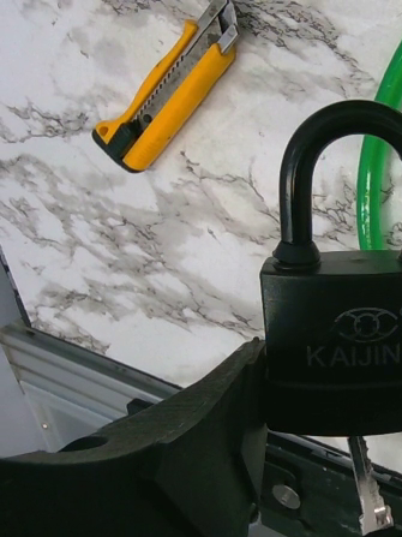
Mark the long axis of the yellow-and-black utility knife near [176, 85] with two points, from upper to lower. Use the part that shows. [234, 3] and [120, 165]
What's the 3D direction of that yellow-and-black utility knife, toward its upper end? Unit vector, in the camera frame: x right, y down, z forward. [0.47, -0.46, -0.76]
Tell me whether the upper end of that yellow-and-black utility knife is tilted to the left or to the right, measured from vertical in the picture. right
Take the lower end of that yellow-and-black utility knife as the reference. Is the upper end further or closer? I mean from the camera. closer
